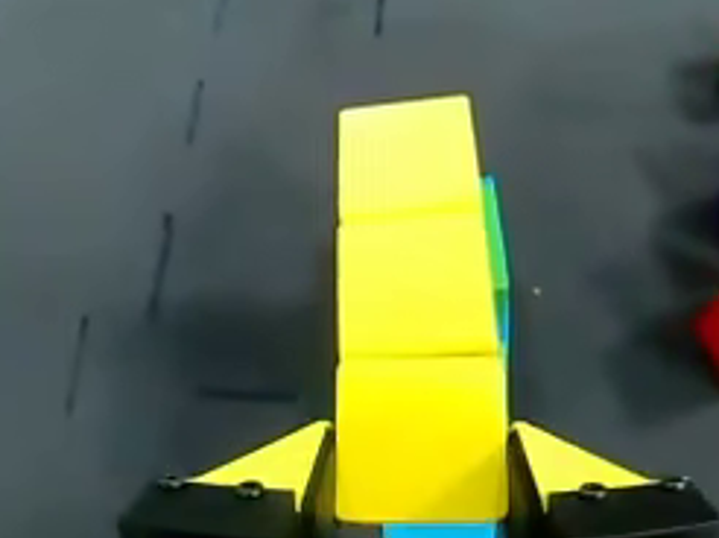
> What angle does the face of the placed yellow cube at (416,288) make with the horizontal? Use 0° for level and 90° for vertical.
1°
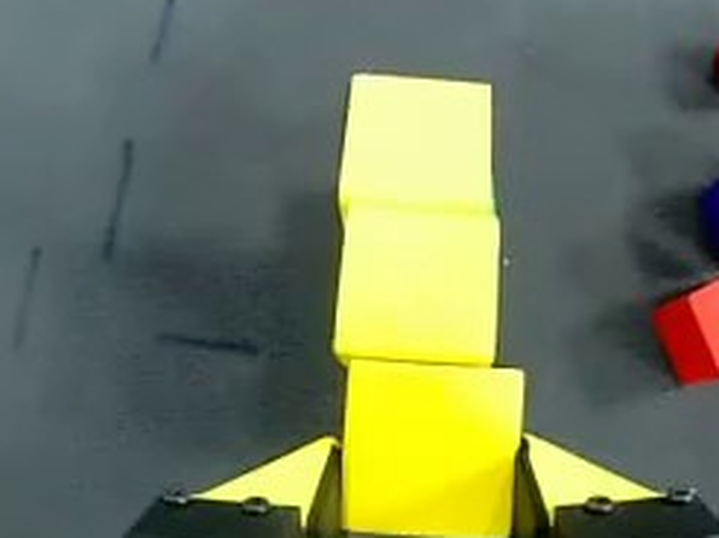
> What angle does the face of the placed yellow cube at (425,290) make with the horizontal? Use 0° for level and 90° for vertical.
16°
